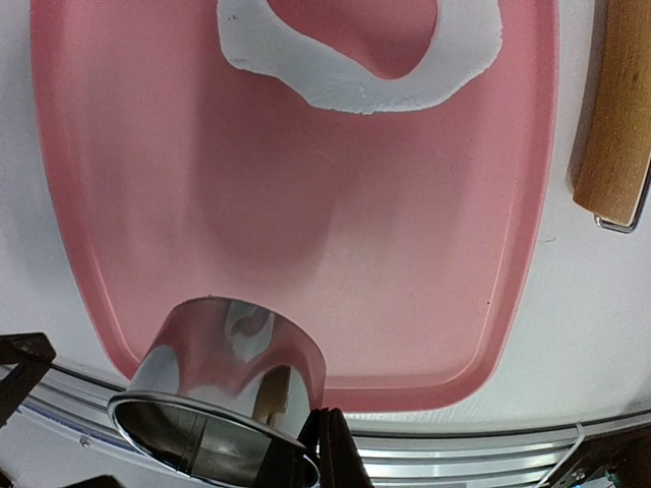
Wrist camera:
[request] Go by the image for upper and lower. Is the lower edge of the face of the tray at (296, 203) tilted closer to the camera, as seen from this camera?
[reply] No.
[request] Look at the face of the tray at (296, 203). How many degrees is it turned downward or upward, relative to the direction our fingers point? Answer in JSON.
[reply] {"direction": "up", "degrees": 1}
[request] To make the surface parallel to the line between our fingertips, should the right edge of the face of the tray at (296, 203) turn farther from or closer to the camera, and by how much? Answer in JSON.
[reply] {"turn": "farther", "degrees": 3}
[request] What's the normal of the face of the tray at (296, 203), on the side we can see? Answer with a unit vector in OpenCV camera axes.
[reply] [-0.04, 0.42, -0.91]
